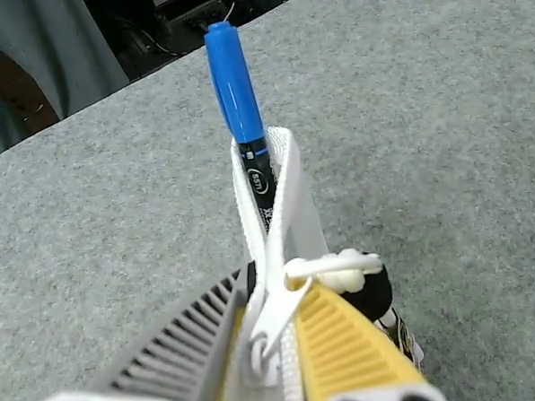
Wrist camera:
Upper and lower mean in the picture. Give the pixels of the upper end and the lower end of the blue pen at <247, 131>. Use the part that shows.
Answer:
<214, 23> and <276, 228>
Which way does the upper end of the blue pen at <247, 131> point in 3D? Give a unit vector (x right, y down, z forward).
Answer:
(-0.27, -0.89, -0.36)
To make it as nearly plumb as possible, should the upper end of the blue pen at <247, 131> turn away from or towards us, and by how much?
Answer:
turn it towards us by 37°
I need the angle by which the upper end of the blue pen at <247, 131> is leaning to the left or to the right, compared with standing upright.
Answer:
left by 1°
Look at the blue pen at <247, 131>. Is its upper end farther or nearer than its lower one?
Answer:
nearer
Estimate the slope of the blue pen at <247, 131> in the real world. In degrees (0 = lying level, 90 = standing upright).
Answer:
53°
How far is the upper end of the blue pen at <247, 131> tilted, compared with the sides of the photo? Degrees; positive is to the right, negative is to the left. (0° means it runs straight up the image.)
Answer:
-17
